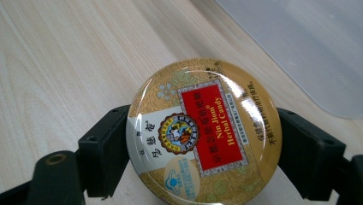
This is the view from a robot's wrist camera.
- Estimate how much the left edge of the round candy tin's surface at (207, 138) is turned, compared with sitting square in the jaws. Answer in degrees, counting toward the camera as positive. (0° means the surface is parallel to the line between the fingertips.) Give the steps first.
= Normal (right, down, forward): x=0.01, y=-0.27, z=-0.96
Line between the fingertips: x=1.00, y=0.01, z=0.01
Result: 0
